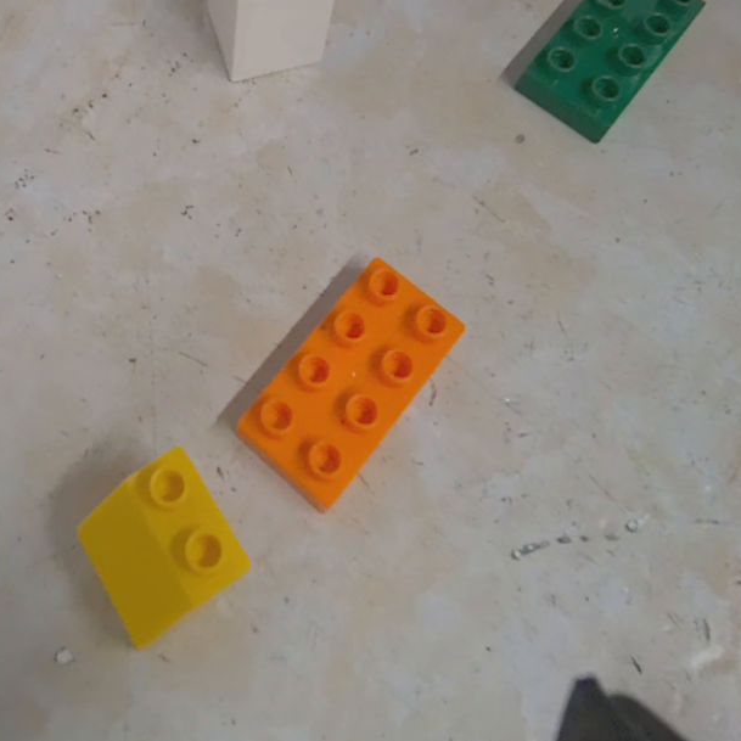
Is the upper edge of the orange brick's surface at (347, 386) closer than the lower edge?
No

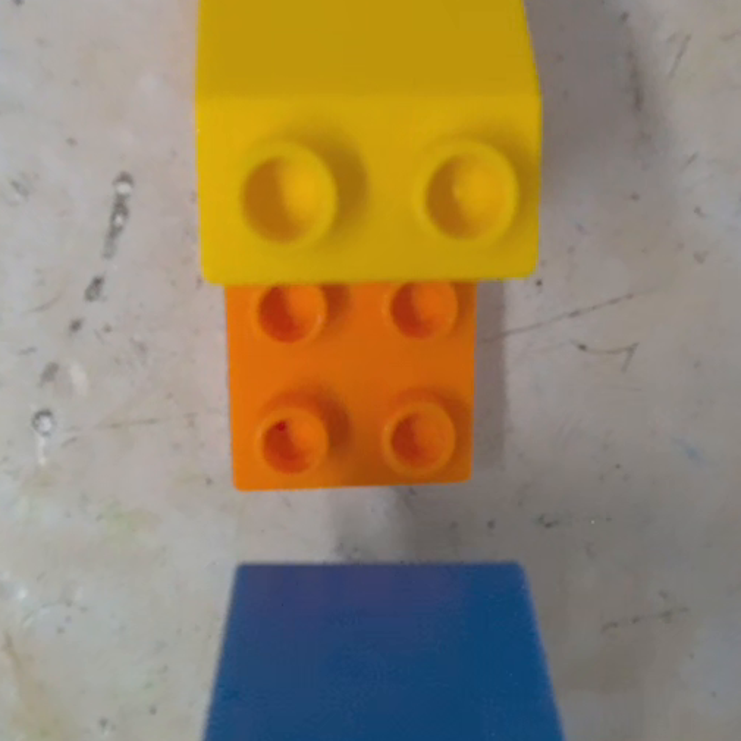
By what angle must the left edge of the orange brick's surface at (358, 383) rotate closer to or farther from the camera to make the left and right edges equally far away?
Turn it farther from the camera by 5°

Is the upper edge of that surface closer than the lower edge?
Yes

